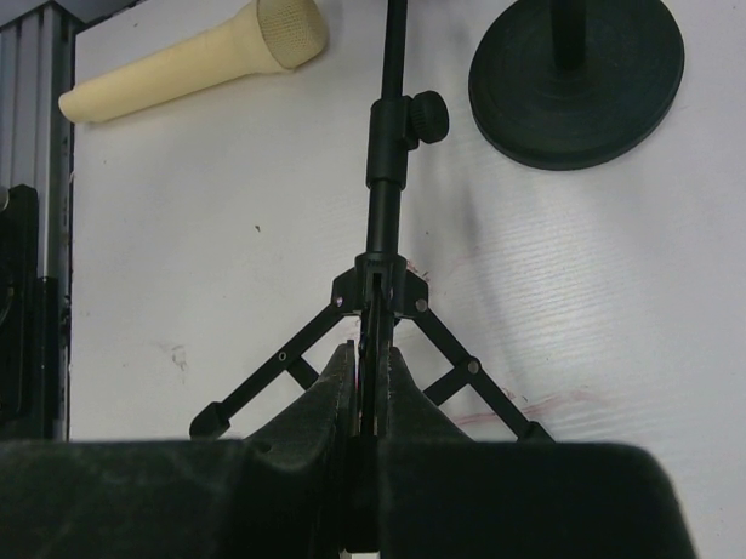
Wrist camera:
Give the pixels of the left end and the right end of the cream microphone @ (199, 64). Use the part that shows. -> (61, 109) and (325, 23)
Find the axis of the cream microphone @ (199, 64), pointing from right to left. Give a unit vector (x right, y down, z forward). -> (-0.91, 0.08, 0.41)
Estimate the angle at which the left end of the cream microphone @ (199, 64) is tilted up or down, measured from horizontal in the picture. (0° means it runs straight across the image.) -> Down by 18°
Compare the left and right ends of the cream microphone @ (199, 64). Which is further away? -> The left end
